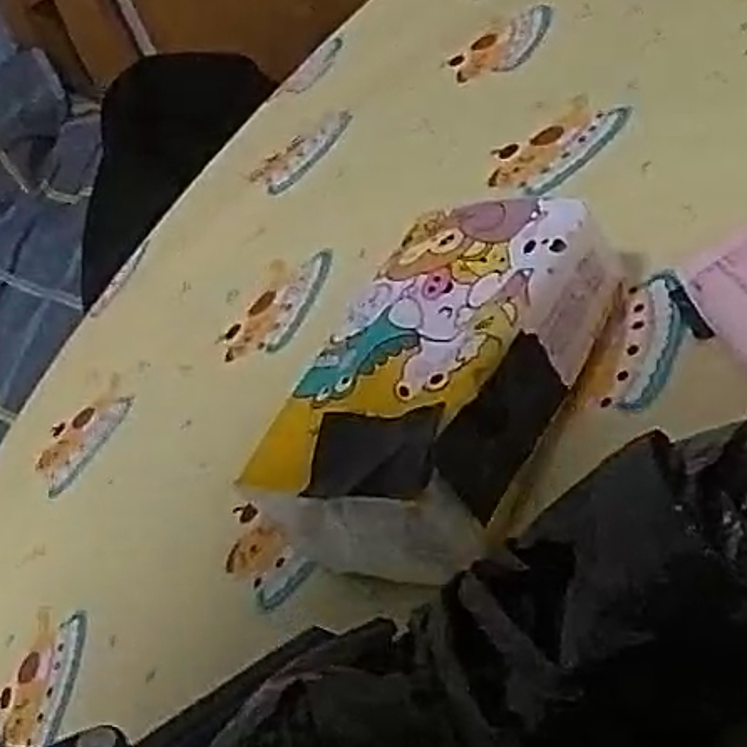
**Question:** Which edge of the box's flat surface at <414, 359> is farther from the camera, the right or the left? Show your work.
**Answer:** Normal (right, down, forward): [-0.49, -0.66, -0.57]
Result: The left edge.

